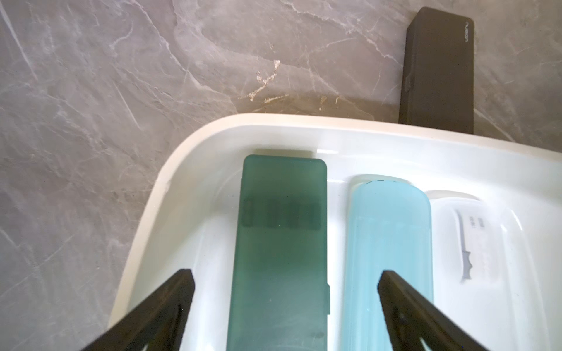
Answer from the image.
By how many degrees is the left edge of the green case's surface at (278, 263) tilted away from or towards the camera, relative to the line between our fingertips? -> Towards the camera by 4 degrees
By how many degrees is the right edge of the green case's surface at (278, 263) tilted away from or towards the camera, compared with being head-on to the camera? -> Away from the camera by 3 degrees
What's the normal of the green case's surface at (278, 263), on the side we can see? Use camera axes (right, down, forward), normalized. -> x=0.06, y=-0.19, z=-0.98
